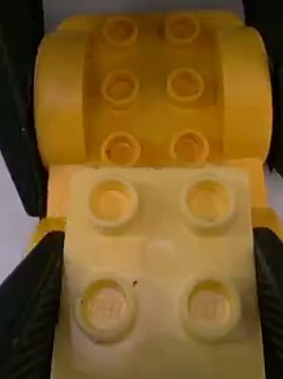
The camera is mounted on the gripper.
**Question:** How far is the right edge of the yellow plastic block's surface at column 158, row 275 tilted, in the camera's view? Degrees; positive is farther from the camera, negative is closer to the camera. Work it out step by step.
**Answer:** Normal (right, down, forward): (-0.04, -0.28, -0.96)
Result: -1

